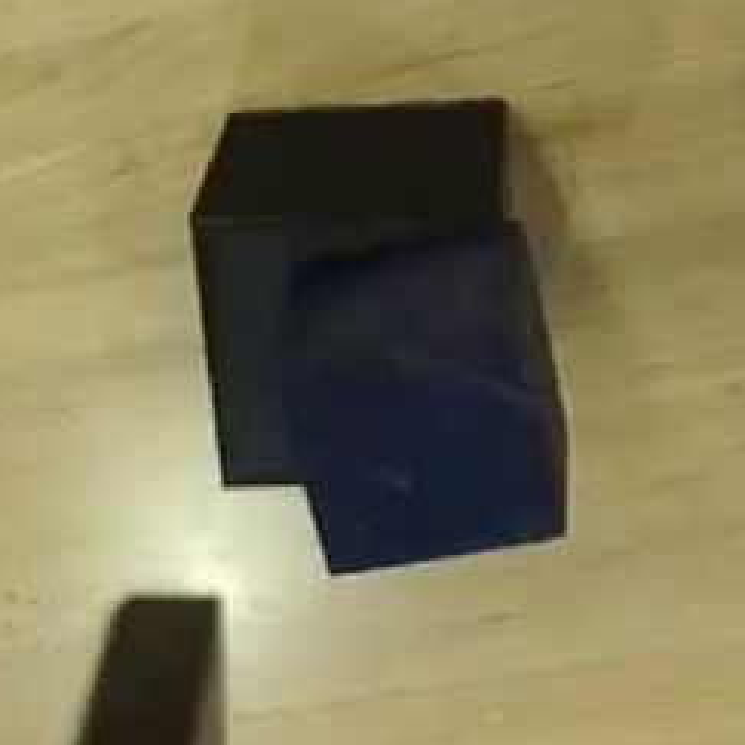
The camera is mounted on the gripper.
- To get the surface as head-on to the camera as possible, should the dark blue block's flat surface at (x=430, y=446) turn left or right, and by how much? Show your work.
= Normal (right, down, forward): x=-0.08, y=0.39, z=-0.92
Result: turn it 3° right
